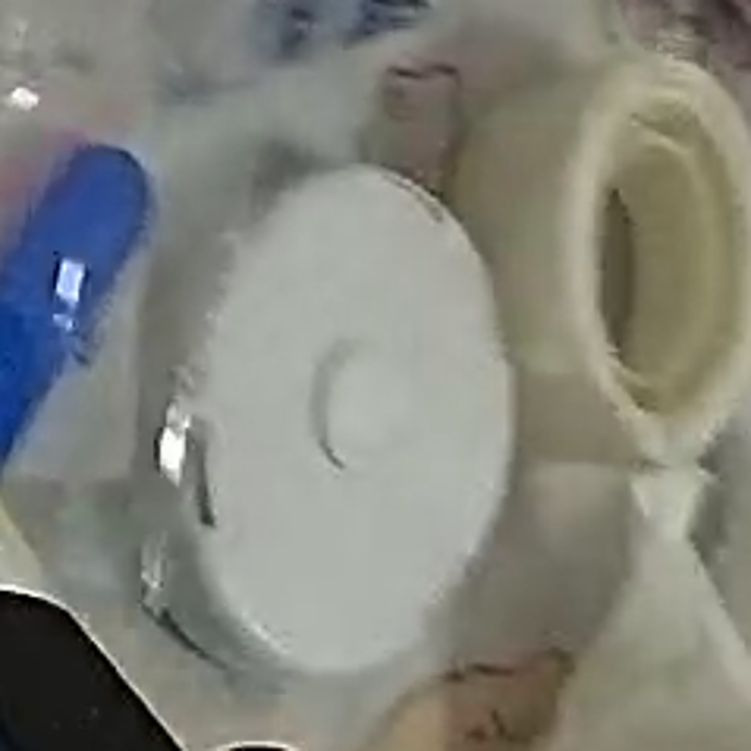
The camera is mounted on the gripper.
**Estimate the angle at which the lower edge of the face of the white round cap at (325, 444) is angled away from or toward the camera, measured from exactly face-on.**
3 deg away

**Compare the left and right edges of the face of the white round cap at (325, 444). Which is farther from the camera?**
Right

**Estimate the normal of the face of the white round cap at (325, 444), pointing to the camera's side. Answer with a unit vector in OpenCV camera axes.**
(0.72, 0.00, -0.70)

